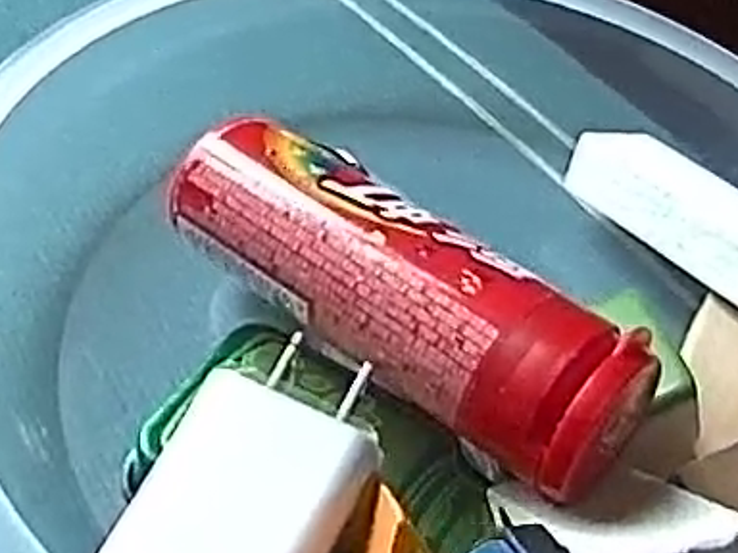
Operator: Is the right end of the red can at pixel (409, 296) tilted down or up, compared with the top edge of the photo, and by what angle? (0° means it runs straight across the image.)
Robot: down by 36°
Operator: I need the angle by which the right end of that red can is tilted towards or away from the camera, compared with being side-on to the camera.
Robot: towards the camera by 22°
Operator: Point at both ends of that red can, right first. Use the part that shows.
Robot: (620, 454) and (193, 141)
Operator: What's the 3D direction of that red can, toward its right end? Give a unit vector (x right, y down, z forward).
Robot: (0.75, 0.54, -0.39)
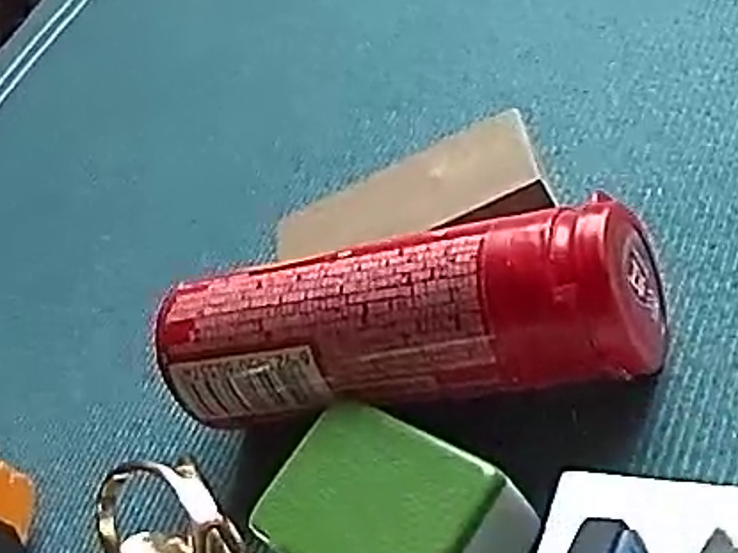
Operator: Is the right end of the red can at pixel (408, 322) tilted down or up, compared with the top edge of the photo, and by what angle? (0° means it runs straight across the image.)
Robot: up by 8°
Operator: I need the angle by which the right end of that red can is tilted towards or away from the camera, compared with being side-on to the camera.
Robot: towards the camera by 28°
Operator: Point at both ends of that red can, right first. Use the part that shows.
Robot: (662, 286) and (156, 358)
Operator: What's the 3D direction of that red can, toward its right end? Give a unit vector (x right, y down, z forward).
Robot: (0.87, -0.14, -0.47)
